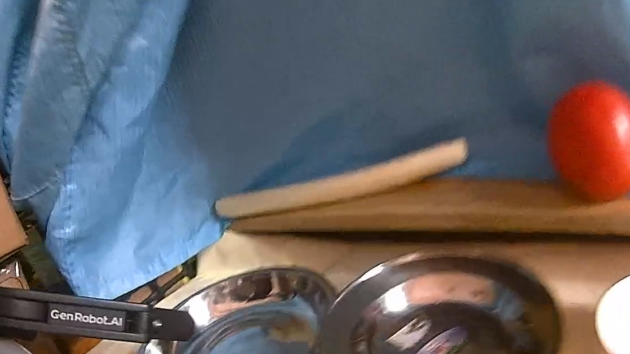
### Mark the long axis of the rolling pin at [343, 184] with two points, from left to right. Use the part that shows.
[217, 217] and [469, 156]

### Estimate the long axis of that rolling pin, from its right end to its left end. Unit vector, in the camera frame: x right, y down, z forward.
(-0.90, 0.25, 0.36)

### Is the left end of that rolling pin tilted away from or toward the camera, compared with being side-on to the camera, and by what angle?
Away from the camera by 19°

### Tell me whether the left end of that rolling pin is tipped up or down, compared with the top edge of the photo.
Down

